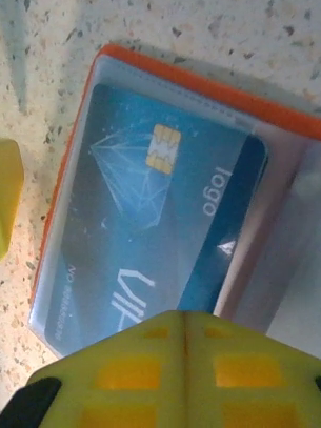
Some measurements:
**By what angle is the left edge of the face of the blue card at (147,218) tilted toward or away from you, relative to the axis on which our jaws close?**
32 degrees away

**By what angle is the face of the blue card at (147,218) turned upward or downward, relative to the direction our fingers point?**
21 degrees up

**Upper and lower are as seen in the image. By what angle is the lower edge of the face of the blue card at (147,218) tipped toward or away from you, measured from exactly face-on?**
11 degrees away

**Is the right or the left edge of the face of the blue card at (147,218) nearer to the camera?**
Right

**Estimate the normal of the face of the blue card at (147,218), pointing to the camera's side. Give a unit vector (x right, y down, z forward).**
(-0.58, 0.15, -0.80)

